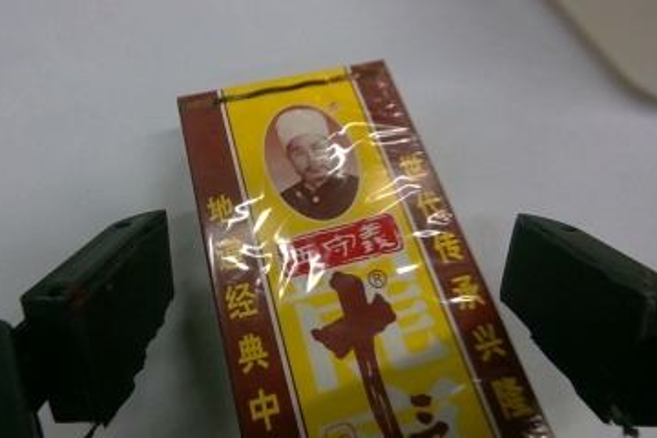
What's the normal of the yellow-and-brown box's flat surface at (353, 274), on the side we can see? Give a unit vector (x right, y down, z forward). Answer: (0.10, -0.39, -0.91)
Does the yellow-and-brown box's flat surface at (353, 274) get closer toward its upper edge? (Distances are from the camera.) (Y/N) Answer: N
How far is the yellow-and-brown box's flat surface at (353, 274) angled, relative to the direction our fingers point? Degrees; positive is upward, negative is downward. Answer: 41
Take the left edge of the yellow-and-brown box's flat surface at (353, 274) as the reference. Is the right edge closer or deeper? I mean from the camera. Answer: Deeper
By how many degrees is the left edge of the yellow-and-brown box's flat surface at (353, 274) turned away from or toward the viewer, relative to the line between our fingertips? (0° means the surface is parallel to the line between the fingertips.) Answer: 2 deg toward the viewer
